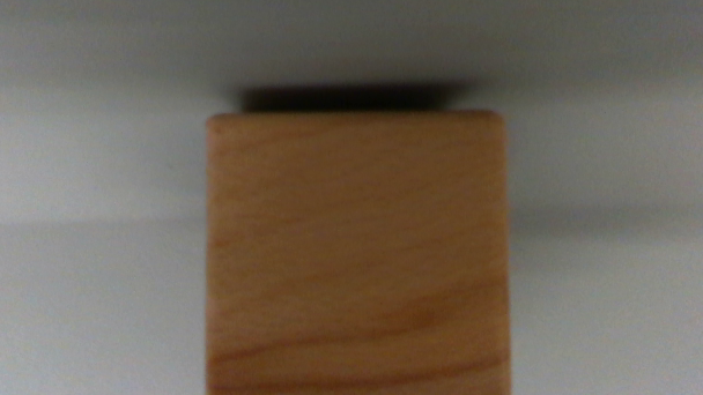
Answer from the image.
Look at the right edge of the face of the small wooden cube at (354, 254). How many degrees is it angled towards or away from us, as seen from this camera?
3 deg away
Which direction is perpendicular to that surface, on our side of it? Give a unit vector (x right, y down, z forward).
[0.05, 0.06, -1.00]
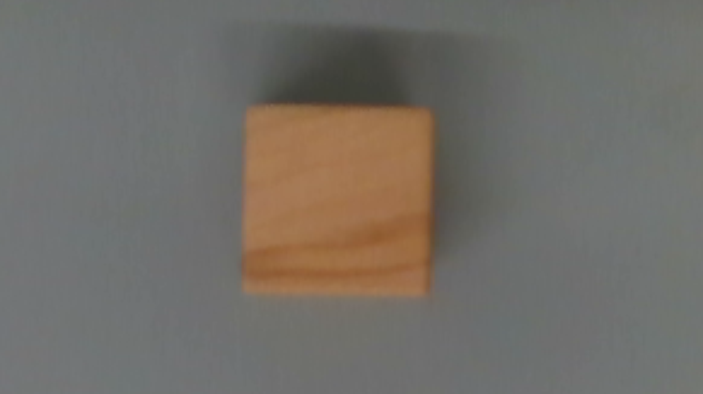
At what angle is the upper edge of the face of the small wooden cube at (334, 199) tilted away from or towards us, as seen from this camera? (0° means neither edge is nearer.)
1 deg towards
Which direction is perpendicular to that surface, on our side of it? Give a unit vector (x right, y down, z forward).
[0.05, 0.01, -1.00]
